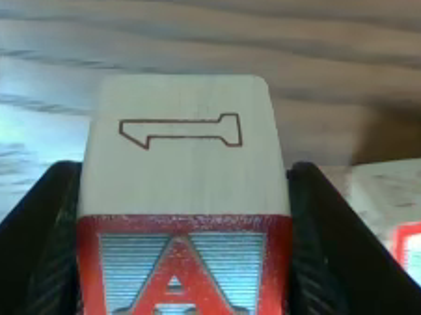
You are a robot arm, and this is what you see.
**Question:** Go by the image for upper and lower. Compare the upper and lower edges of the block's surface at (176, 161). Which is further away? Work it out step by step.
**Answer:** Normal (right, down, forward): (0.01, -0.72, -0.69)
Result: the upper edge

